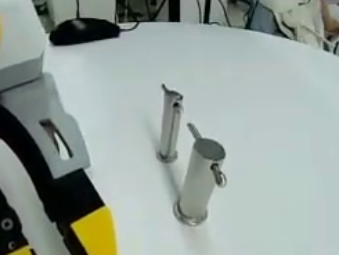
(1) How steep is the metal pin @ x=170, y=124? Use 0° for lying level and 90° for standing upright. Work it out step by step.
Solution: Ends: upper x=174, y=87; lower x=165, y=162
Axis, lower to upper (right, down, forward): x=0.12, y=-0.78, z=-0.61
Up: x=0.12, y=-0.79, z=-0.60
Result: 89°
